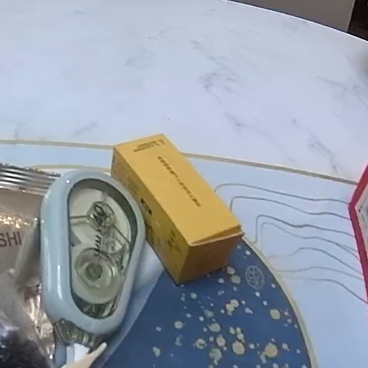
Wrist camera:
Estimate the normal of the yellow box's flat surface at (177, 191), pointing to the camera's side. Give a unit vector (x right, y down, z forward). (0.17, -0.70, -0.69)
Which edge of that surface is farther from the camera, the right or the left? right
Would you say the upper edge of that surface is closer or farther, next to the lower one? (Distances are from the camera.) farther
